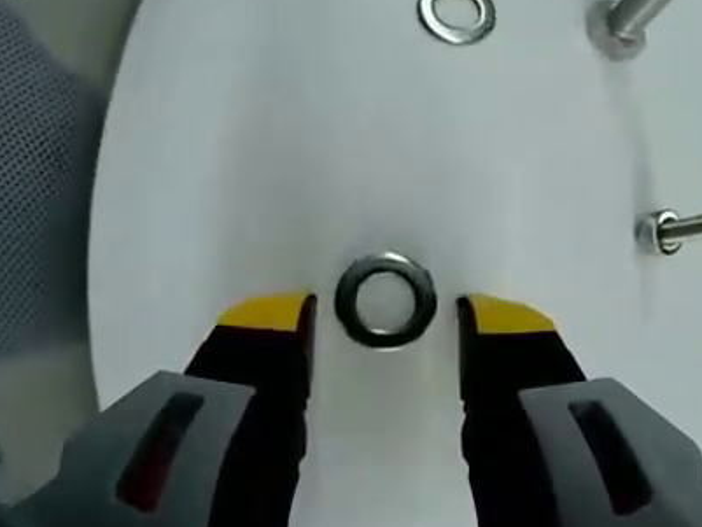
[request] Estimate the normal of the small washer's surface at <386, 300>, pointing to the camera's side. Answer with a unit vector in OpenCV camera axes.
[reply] x=-0.09, y=0.02, z=-1.00
